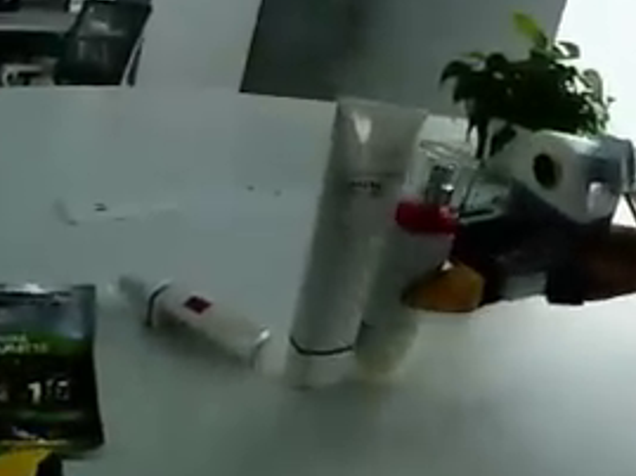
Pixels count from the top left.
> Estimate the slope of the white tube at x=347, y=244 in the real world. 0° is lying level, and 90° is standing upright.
88 deg
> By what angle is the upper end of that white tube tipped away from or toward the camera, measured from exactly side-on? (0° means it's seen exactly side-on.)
25 deg toward
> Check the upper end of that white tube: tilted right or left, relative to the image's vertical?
right
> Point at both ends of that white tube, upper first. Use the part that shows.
x=388, y=101 and x=307, y=388
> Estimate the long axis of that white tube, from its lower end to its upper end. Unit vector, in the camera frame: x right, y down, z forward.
x=0.23, y=-0.90, z=-0.38
